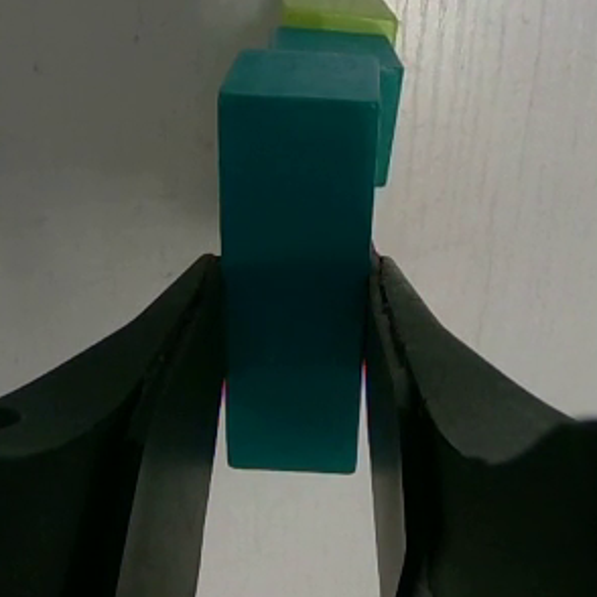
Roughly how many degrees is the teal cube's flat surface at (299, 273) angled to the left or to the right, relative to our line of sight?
To the left by 2 degrees
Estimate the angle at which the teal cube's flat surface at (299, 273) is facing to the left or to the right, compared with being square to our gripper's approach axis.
0 degrees
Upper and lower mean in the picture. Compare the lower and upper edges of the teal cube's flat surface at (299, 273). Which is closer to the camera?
The upper edge
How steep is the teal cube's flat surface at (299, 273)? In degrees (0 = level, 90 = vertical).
6 degrees
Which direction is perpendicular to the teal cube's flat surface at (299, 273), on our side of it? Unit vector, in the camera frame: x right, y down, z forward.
(-0.04, 0.51, -0.86)
